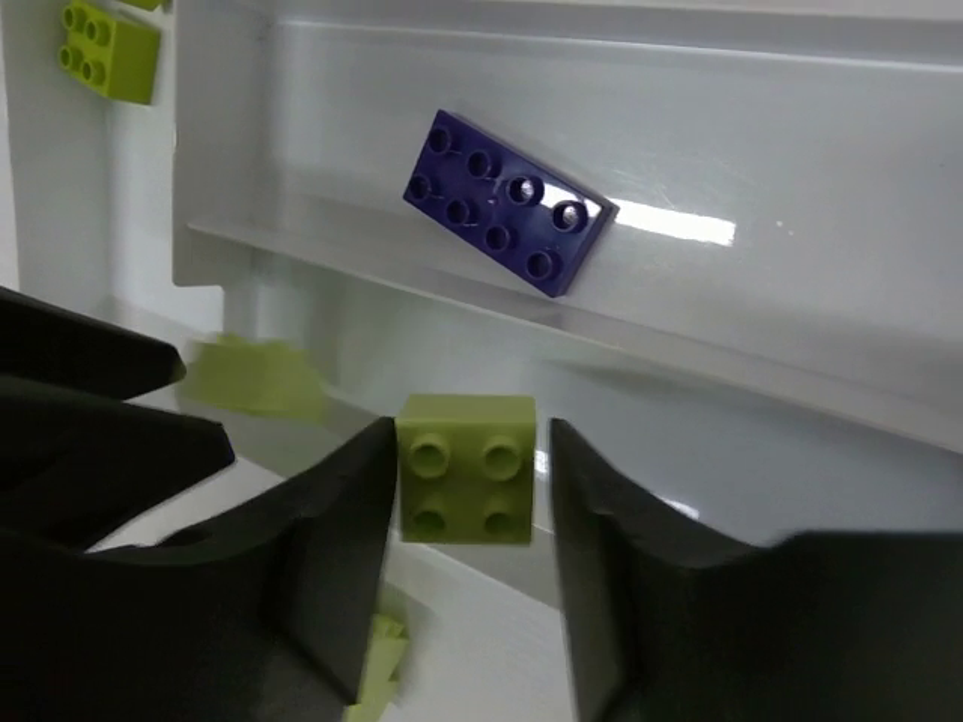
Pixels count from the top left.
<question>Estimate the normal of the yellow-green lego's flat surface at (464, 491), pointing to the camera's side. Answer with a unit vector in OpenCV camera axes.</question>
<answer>[-0.09, 0.27, -0.96]</answer>
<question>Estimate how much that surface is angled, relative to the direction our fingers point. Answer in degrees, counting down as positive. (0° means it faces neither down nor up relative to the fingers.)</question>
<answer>-35</answer>
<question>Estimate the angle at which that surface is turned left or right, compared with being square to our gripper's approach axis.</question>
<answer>left by 4 degrees</answer>
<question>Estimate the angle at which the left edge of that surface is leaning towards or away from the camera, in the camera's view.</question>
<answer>away from the camera by 8 degrees</answer>
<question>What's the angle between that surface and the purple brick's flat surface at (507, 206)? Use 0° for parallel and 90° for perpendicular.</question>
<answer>22 degrees</answer>
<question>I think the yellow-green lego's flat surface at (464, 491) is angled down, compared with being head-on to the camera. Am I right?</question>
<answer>yep</answer>
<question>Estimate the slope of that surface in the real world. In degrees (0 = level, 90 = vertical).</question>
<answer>24 degrees</answer>
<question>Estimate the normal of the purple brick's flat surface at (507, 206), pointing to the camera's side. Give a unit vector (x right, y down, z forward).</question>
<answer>[-0.46, 0.18, -0.87]</answer>
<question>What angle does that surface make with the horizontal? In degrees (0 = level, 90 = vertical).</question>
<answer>3 degrees</answer>
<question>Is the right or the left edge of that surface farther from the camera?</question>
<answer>the left edge</answer>
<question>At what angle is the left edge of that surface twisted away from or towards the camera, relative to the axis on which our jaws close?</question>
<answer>away from the camera by 25 degrees</answer>
